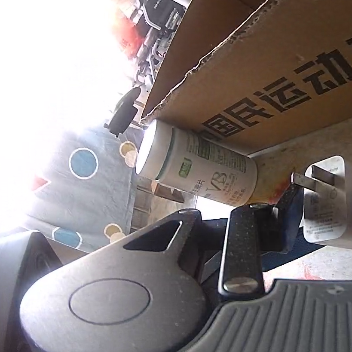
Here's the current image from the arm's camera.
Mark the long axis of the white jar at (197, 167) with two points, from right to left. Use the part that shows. (254, 188) and (140, 144)
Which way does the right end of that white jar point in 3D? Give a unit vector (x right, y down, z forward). [0.91, 0.32, 0.26]
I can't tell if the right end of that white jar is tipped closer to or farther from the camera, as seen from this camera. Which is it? farther from the camera
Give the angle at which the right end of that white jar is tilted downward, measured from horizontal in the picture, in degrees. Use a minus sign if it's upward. 21
